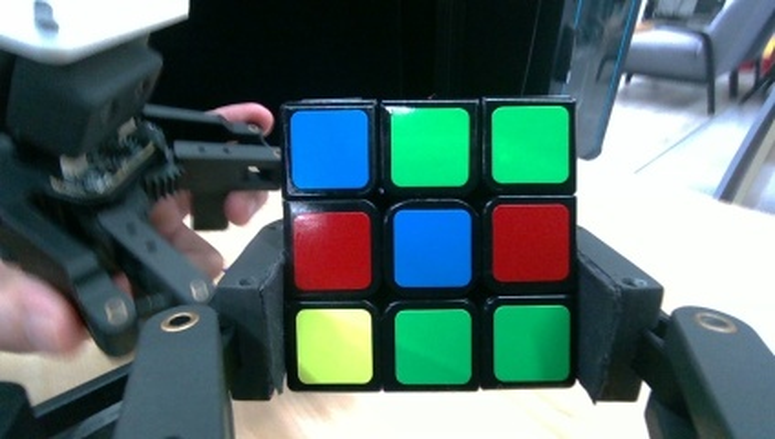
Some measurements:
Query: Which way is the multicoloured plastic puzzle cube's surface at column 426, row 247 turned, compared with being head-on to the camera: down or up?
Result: down
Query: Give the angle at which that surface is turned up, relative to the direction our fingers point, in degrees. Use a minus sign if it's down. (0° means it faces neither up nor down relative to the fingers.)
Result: 14
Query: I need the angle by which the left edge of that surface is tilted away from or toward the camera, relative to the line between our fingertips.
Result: 0 deg
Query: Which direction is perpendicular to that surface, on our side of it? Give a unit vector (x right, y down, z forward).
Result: [0.00, 0.08, -1.00]
